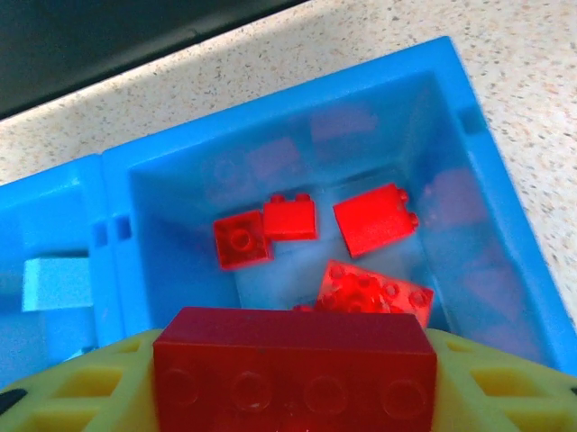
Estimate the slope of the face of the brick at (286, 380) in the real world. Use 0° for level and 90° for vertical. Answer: 18 degrees
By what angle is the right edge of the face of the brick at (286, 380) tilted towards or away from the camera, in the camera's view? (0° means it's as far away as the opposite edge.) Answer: towards by 5 degrees
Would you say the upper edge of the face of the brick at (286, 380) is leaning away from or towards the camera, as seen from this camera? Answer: towards
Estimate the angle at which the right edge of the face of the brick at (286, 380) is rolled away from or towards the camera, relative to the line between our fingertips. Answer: towards by 3 degrees
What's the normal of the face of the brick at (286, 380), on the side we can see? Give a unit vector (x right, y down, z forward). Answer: (-0.07, 0.07, -1.00)
